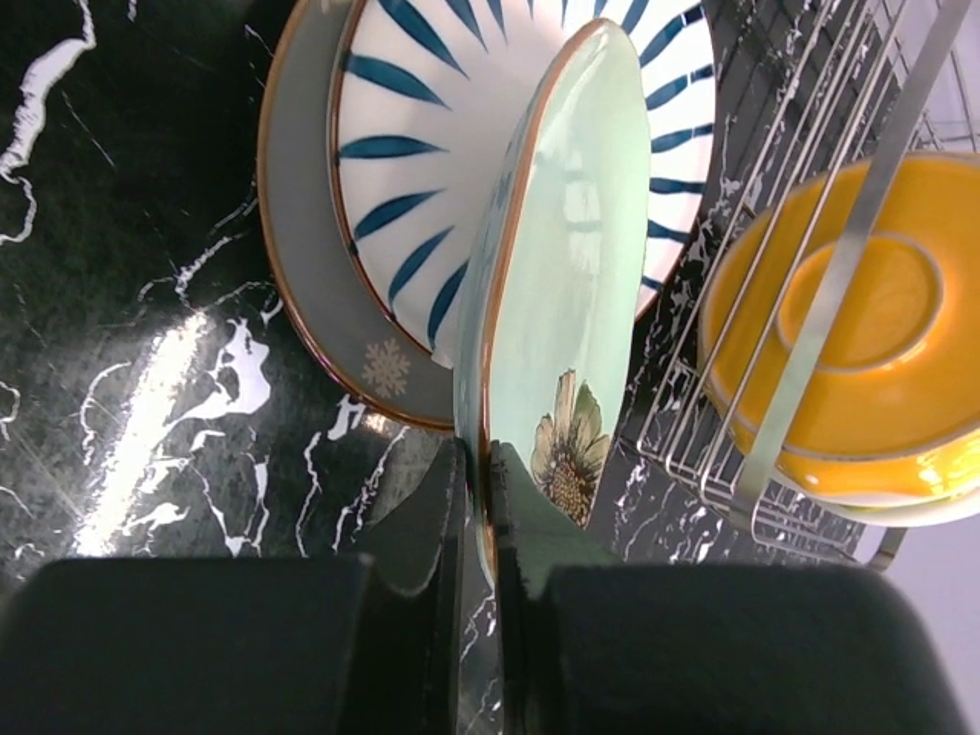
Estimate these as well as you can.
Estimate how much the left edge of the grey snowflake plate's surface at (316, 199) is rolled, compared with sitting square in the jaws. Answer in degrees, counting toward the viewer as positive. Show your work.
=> Normal (right, down, forward): (0.68, 0.32, -0.66)
Line between the fingertips: (1.00, 0.01, 0.00)
Result: 43
